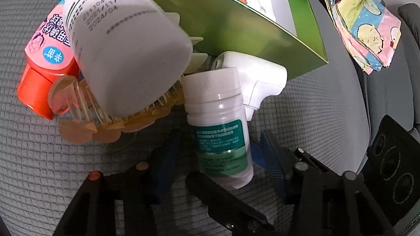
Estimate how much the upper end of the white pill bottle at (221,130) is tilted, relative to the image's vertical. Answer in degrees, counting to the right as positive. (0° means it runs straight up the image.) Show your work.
Ends: upper (210,70); lower (232,189)
Result: -11

